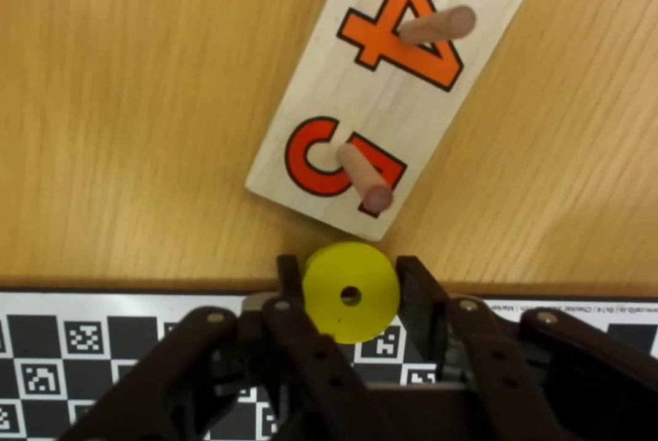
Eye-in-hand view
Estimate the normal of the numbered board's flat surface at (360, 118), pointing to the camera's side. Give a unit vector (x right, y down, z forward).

(0.13, 0.35, -0.93)

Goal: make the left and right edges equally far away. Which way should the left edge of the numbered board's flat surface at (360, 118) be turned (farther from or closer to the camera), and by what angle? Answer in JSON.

{"turn": "farther", "degrees": 11}

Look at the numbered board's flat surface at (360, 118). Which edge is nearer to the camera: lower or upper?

the upper edge

